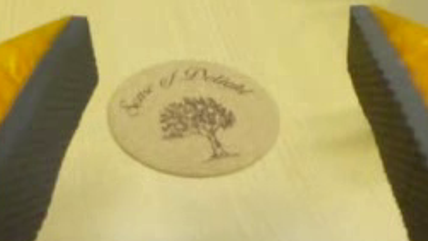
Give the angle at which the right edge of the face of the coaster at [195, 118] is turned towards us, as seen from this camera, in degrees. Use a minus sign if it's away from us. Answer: -8
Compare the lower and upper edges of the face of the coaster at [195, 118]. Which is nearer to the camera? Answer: Lower.
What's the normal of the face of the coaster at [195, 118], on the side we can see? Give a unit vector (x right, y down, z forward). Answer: x=0.14, y=-0.46, z=-0.88
